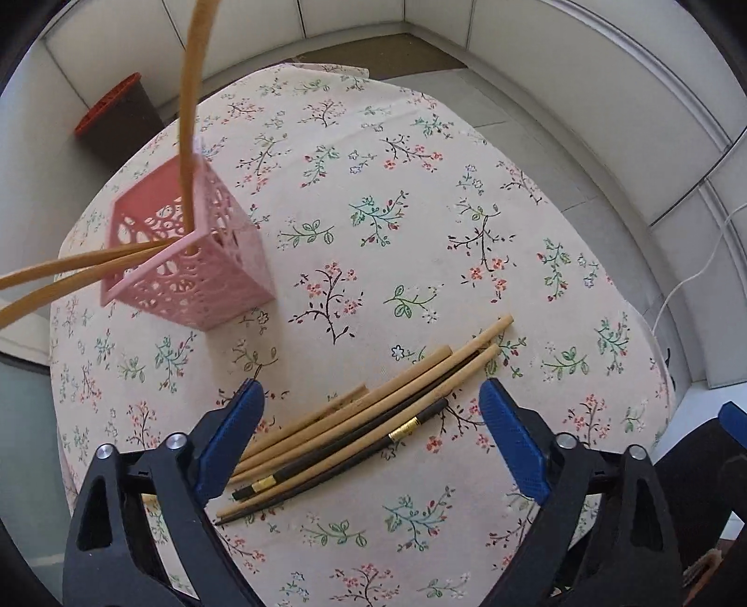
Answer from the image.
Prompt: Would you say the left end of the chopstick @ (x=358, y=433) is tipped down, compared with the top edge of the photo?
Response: yes

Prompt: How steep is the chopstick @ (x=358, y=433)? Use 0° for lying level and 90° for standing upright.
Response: 0 degrees

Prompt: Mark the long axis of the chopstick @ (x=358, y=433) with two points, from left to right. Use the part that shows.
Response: (x=232, y=496) and (x=477, y=353)

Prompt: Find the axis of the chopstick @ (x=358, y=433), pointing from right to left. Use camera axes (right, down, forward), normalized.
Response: [-0.84, 0.53, -0.12]

